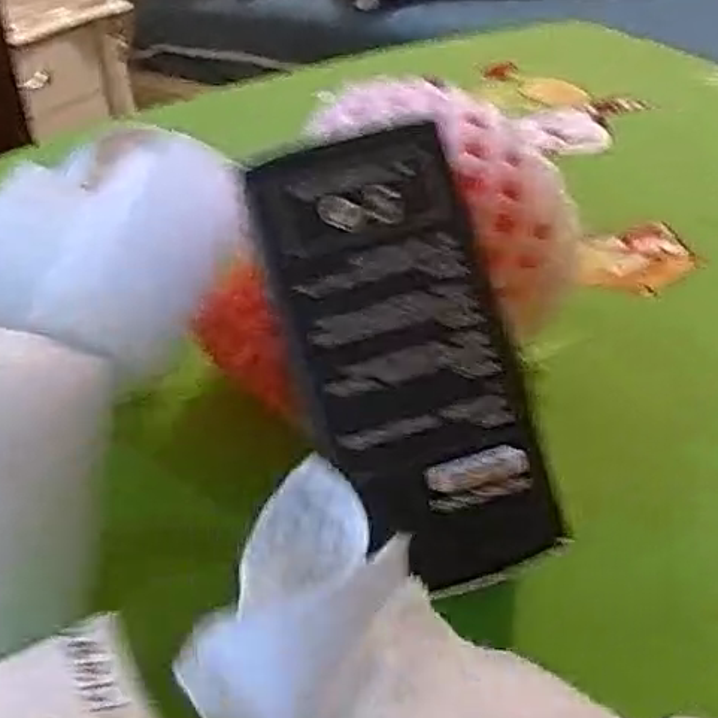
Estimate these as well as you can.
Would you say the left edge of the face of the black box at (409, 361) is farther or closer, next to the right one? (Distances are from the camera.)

closer

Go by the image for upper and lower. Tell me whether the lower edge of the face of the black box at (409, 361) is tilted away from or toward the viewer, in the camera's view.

toward

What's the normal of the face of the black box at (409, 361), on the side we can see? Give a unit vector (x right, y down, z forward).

(0.10, -0.15, -0.98)

